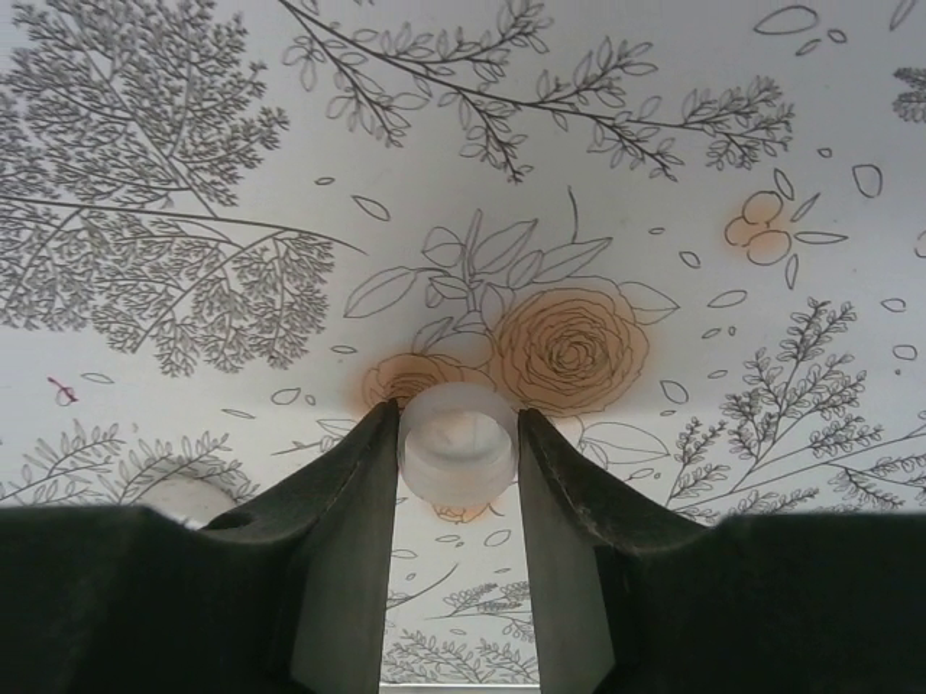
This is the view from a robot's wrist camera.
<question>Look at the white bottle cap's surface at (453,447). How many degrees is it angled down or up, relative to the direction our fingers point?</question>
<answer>Up by 29 degrees</answer>
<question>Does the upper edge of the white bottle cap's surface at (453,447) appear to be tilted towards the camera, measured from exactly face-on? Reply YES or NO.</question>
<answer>YES</answer>
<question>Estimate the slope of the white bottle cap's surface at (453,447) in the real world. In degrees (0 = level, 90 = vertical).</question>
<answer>10 degrees</answer>
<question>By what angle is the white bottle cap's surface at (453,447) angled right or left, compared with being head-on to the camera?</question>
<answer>0 degrees</answer>
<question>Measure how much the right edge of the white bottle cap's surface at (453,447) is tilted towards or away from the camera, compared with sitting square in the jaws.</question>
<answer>Away by 1 degree</answer>
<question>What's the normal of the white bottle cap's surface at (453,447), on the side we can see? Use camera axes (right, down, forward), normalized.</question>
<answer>(0.02, 0.36, -0.93)</answer>
